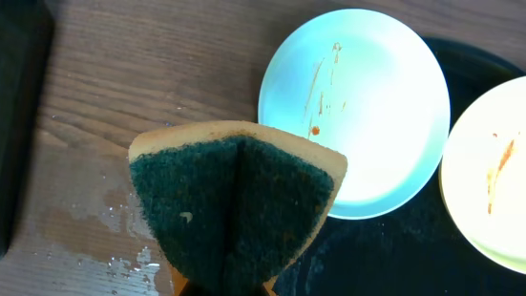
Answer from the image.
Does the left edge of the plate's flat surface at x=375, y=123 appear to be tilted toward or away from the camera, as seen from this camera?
toward the camera
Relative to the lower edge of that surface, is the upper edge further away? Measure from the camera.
yep
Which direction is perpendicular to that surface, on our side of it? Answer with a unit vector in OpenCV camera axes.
[0.16, -0.14, -0.98]
